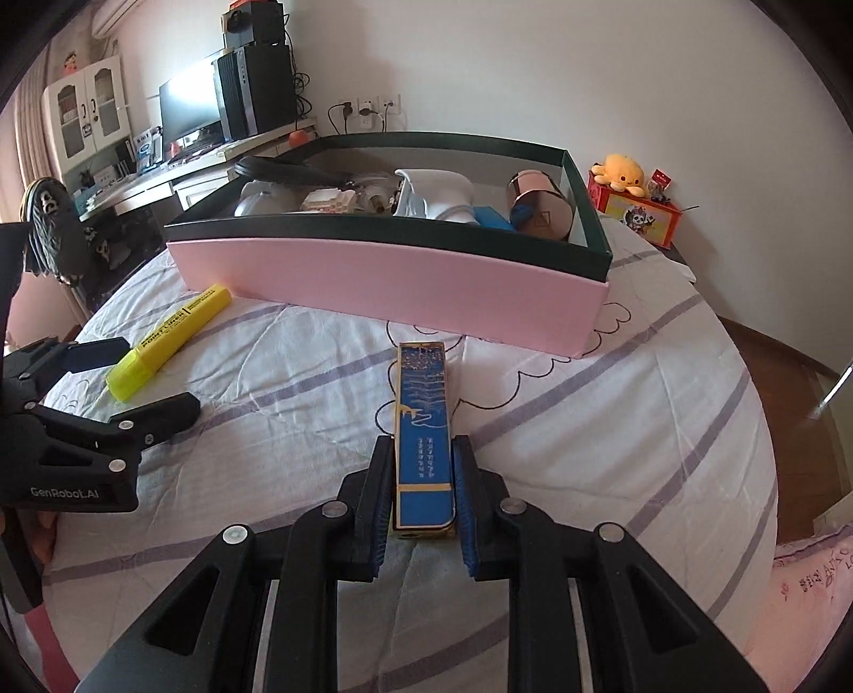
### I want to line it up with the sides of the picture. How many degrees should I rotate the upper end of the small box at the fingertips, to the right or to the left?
Turn it 3° to the right

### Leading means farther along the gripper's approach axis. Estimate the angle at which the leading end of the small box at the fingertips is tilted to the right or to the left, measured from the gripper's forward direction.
2° to the left

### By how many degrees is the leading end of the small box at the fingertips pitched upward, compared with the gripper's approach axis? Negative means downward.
29

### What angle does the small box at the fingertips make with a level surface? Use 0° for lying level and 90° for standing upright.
6°

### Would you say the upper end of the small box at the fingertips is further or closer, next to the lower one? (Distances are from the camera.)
Further

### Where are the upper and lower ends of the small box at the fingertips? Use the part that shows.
(419, 342) and (428, 536)

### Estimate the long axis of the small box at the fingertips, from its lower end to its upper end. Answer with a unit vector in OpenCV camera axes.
[-0.04, -0.65, 0.76]

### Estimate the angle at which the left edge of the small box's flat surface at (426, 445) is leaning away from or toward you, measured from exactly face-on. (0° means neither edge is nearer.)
0°

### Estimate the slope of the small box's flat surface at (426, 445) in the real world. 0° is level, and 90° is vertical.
6°

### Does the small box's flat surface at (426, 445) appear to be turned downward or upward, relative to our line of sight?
Upward

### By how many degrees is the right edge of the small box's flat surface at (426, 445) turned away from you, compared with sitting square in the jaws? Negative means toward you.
-1

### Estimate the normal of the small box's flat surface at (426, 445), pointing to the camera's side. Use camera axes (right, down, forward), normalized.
[0.00, -0.76, -0.65]

